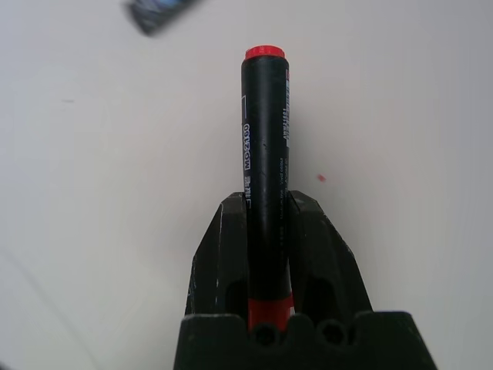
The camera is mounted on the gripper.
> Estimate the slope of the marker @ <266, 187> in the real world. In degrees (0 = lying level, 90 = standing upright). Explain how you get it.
Ends: upper <262, 45>; lower <269, 330>
Axis, lower to upper (right, down, forward): x=-0.03, y=-1.00, z=-0.07
Up: x=0.22, y=0.02, z=-0.98
Result: 2°
